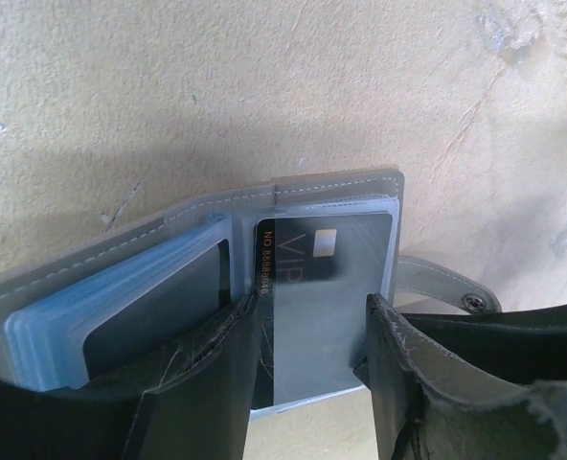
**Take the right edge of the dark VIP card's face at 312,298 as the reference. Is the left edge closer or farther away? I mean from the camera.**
closer

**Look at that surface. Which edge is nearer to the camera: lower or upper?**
the upper edge

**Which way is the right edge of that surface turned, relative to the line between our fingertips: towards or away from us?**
away from us

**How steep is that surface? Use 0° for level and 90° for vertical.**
6 degrees

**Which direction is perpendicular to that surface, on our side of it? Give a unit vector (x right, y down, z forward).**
(0.38, 0.34, -0.86)

